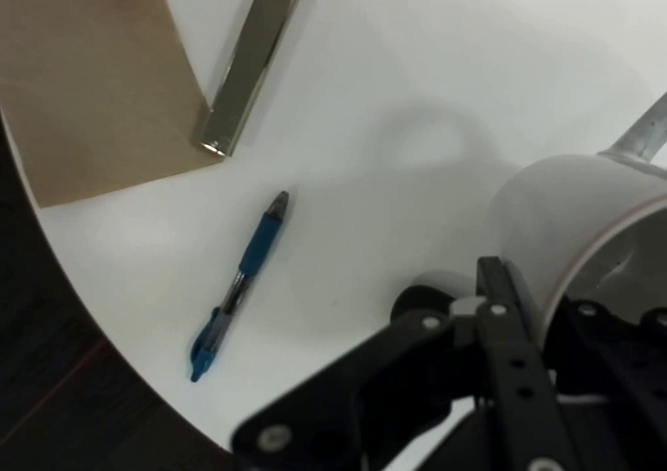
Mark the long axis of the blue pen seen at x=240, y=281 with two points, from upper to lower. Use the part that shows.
x=287, y=192 and x=189, y=380
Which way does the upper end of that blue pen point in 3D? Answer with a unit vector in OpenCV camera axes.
(0.45, -0.79, -0.42)
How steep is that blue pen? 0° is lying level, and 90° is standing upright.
3 degrees.
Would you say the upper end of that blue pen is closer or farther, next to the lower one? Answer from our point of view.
Closer.
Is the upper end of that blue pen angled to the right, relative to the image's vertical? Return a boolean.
True
